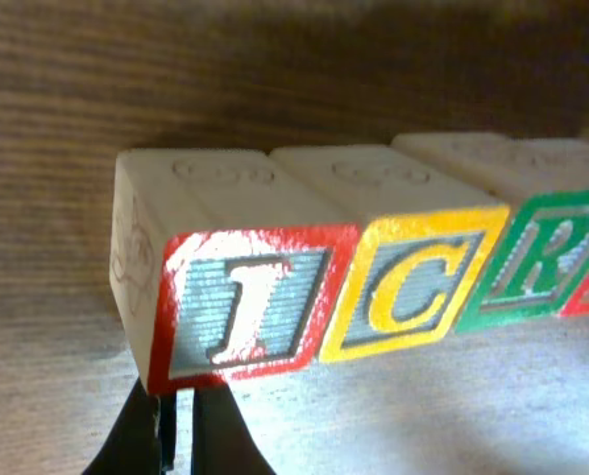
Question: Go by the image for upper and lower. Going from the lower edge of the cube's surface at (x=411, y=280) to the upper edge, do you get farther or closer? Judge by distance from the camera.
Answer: Closer.

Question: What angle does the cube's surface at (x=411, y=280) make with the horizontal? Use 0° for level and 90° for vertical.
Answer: 0 degrees.

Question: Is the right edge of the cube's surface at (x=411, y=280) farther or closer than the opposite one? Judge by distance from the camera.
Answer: Farther.

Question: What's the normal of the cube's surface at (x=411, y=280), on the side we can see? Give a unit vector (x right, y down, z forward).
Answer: [0.50, 0.50, -0.71]

